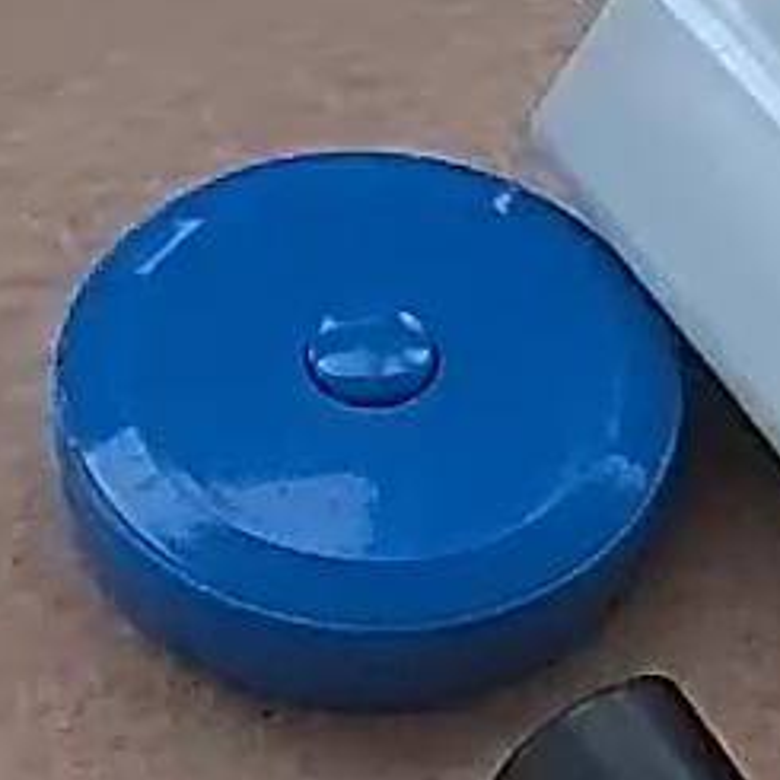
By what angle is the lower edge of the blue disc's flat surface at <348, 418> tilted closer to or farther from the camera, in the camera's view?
Closer by 36 degrees
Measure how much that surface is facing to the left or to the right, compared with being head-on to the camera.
Right by 1 degree
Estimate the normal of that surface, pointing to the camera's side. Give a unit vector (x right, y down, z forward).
[0.03, -0.61, -0.80]
